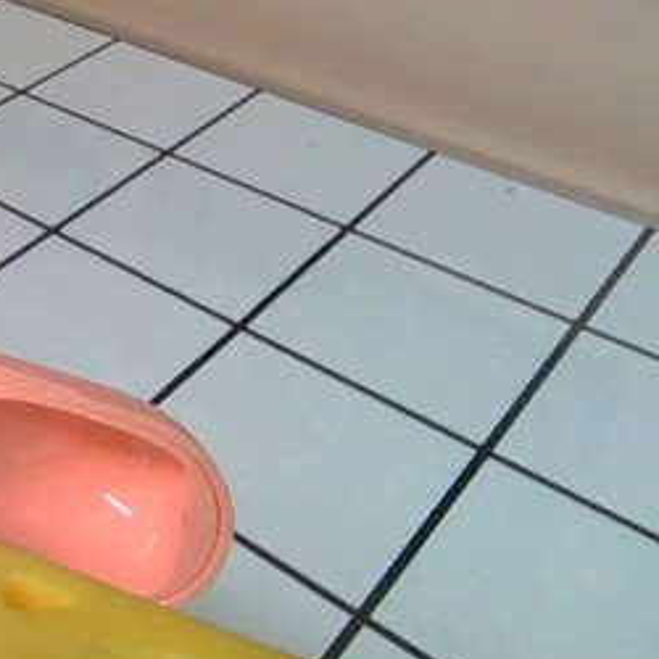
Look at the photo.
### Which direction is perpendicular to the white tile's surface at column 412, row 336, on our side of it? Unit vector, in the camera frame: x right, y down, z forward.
x=0.23, y=-0.76, z=-0.61

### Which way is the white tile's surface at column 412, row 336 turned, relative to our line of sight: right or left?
right

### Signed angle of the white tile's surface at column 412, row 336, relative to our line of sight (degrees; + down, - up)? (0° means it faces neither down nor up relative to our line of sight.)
-52

